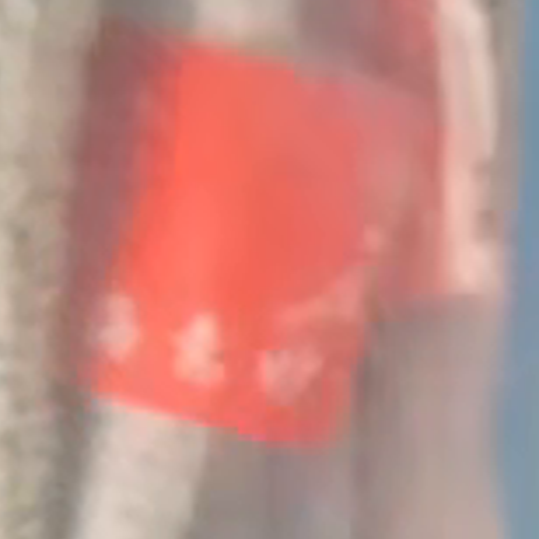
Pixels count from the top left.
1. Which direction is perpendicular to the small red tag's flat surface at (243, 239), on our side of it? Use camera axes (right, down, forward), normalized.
[-0.63, 0.11, -0.77]
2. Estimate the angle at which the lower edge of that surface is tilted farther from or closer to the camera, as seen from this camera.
7 degrees farther
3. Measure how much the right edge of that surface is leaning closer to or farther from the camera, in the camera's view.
40 degrees closer
